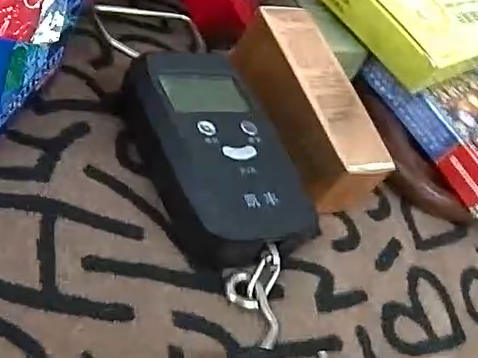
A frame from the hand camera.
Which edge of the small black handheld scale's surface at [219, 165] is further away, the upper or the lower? The upper edge
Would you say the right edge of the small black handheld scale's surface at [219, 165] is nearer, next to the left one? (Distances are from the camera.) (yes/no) No
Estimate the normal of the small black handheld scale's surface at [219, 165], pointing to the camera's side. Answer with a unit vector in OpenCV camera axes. (0.43, -0.61, -0.67)
